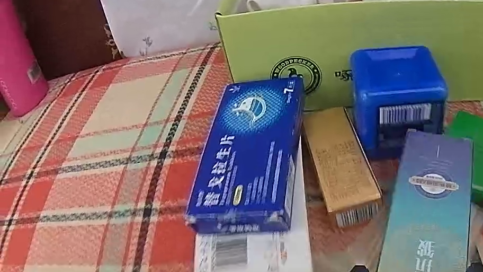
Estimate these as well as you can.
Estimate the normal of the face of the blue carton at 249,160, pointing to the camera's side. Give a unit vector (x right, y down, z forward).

[-0.28, -0.70, -0.66]

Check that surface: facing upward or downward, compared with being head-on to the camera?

Up.

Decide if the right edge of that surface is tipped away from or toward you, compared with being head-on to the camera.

Toward.

